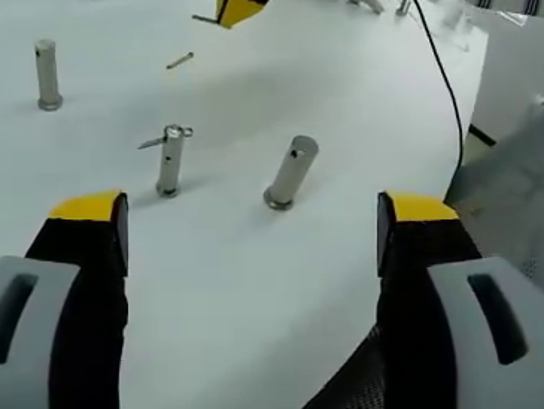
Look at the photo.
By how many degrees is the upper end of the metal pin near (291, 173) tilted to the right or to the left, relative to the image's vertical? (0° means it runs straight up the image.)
28° right.

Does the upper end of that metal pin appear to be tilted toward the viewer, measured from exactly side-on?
Yes.

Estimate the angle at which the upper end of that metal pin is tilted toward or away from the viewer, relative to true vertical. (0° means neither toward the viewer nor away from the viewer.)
0°.

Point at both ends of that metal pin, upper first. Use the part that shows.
(309, 137) and (272, 208)

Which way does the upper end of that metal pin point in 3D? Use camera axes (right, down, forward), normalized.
(0.30, -0.57, -0.76)

